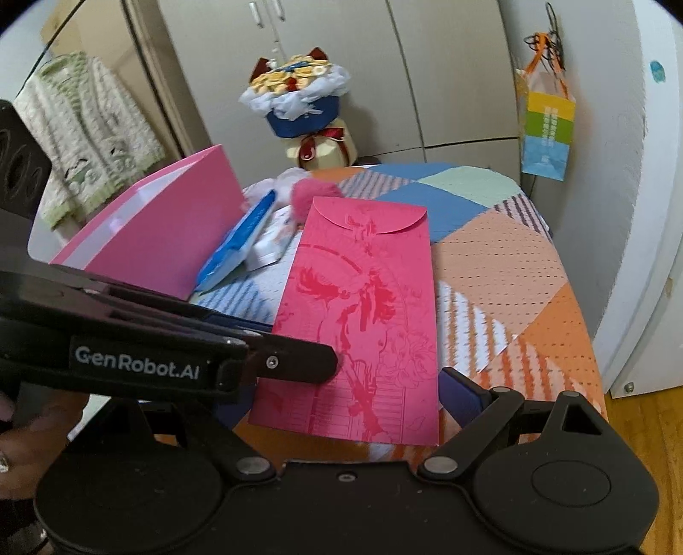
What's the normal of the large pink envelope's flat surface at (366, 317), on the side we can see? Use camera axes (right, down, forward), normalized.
(-0.02, -0.66, -0.75)

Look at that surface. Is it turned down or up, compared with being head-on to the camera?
up

